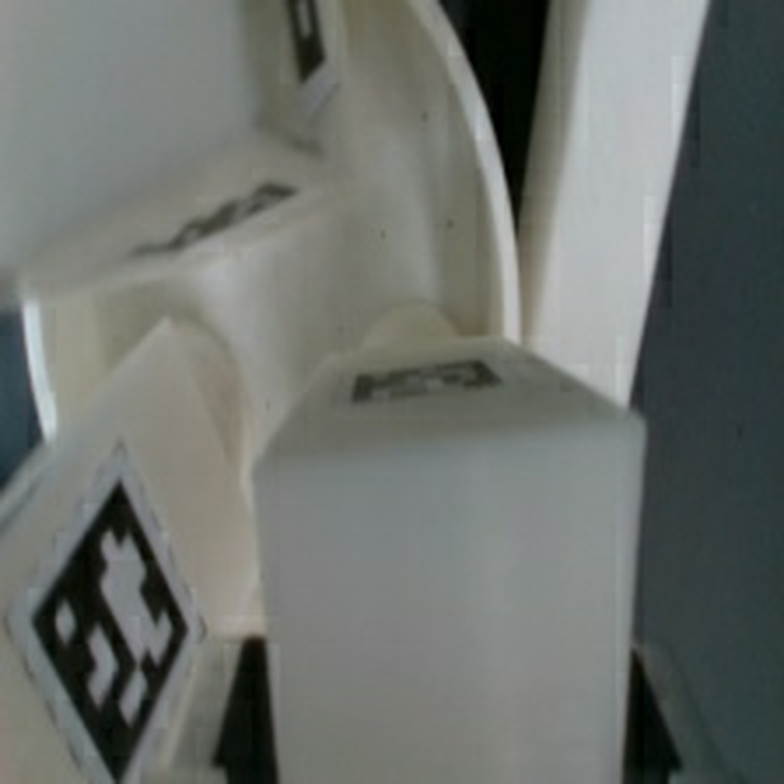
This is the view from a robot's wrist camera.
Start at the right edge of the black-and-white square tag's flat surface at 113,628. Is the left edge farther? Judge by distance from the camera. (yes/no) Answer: No.
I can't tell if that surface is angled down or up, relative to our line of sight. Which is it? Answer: Up.
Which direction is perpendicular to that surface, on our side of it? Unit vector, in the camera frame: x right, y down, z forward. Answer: [0.81, -0.34, -0.47]
